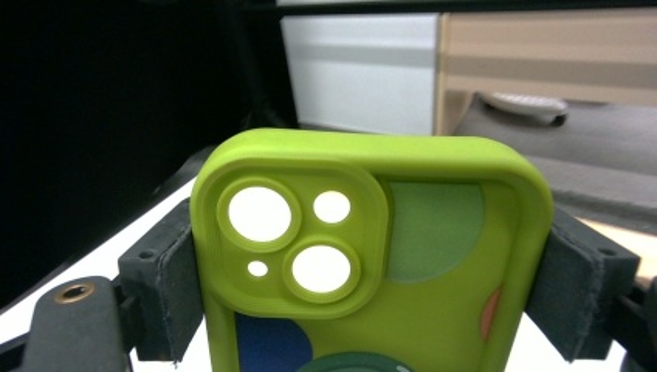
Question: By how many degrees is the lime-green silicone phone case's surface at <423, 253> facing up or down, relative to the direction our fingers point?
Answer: Down by 3 deg

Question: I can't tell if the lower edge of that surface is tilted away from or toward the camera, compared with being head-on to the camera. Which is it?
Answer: Away

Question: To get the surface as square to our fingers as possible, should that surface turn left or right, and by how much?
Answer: Turn it left by 1 deg

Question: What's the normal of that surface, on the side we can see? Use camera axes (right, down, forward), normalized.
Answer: x=0.02, y=0.35, z=-0.94

